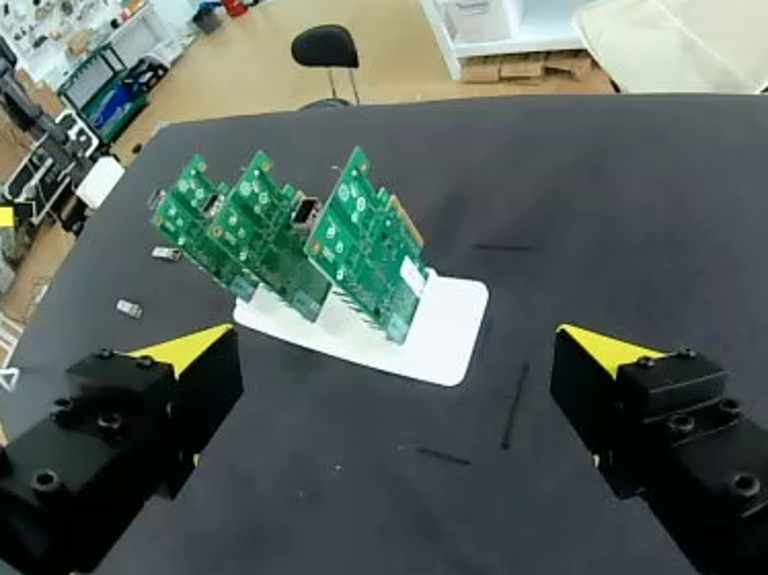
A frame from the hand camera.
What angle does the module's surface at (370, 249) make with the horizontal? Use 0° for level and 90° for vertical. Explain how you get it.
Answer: Normal (right, down, forward): x=0.84, y=0.14, z=-0.52
Up: x=-0.40, y=-0.47, z=-0.79
Result: 90 degrees
